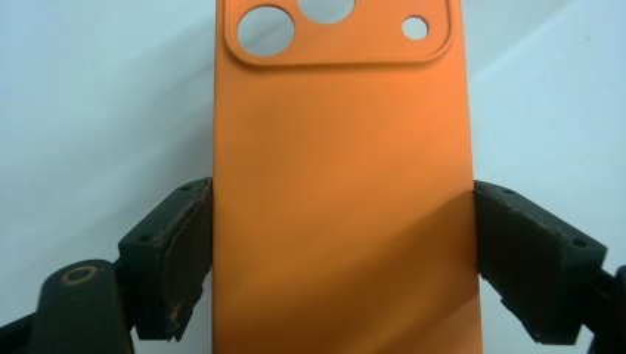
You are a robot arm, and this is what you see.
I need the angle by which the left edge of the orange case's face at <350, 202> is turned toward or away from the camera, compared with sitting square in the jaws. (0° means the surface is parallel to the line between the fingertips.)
1° toward the camera
